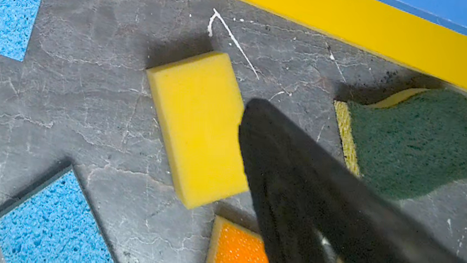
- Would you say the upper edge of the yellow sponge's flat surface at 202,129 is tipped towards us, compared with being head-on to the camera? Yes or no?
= yes
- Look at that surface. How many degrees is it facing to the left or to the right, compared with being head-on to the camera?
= to the right by 19 degrees
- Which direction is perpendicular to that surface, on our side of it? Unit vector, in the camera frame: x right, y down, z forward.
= x=0.39, y=0.17, z=-0.91
